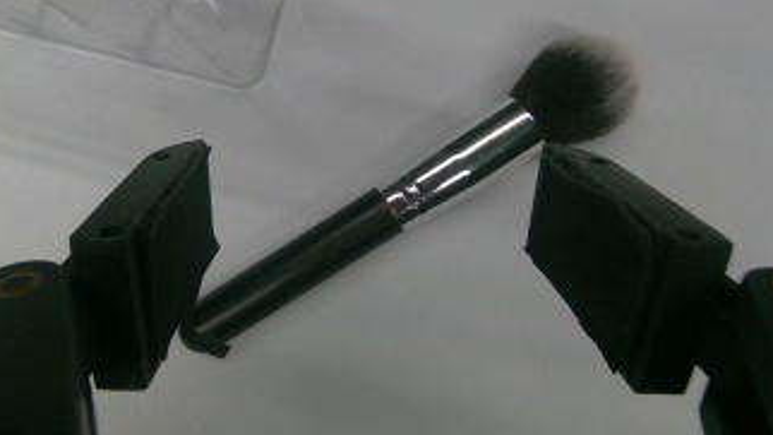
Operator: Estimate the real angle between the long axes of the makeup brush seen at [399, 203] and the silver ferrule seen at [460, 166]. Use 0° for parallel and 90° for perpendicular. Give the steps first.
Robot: Ends: right [628, 57]; left [184, 339]
Axis, left to right (right, down, forward): [0.84, -0.54, -0.02]
Other ends: right [533, 118]; left [392, 211]
Other axis, left to right: [0.84, -0.55, 0.01]
Result: 2 degrees
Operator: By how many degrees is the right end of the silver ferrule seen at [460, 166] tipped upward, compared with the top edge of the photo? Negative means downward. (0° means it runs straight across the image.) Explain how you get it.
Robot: Ends: right [533, 118]; left [392, 211]
Result: 33
